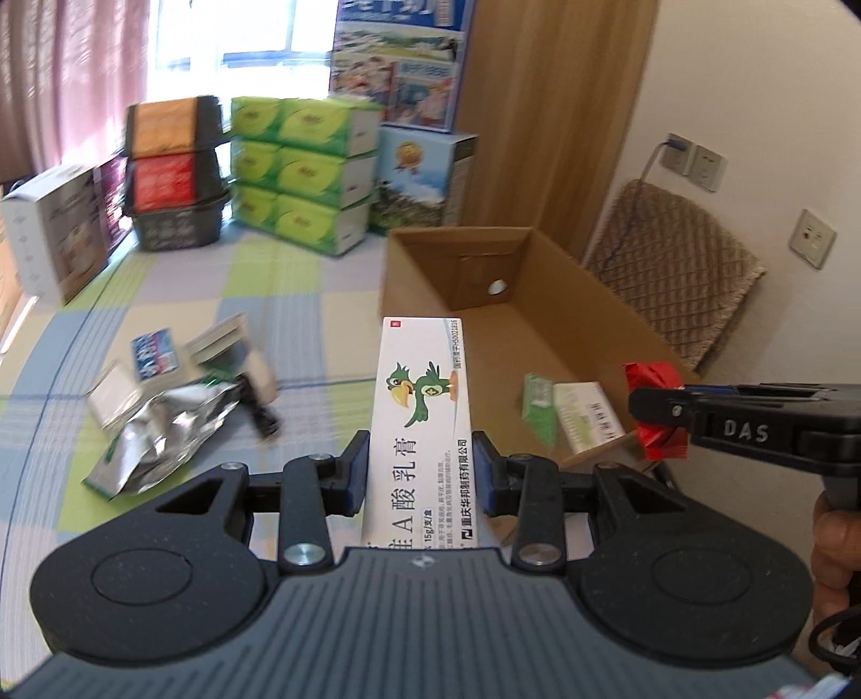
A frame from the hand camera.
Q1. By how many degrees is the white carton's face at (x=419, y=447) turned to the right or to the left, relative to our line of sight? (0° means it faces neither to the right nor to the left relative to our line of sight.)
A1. 1° left

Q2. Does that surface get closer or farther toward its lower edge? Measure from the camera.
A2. Closer

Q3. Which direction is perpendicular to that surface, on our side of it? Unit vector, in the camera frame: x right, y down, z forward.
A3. [0.01, -0.65, -0.76]

